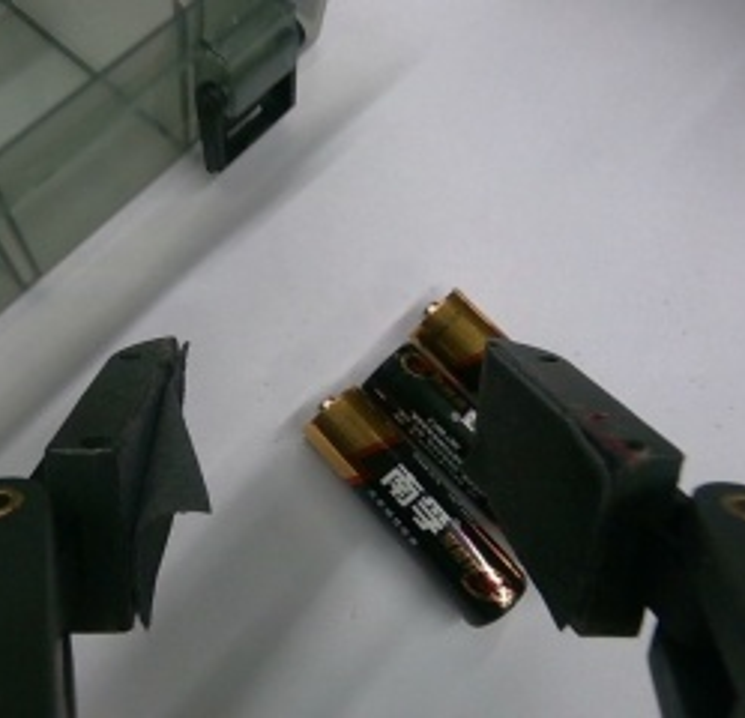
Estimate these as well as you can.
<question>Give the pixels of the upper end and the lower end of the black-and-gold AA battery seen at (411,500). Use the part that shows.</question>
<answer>(322,404) and (510,608)</answer>
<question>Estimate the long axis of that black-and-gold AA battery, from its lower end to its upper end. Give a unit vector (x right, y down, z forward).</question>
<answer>[-0.69, -0.72, 0.10]</answer>
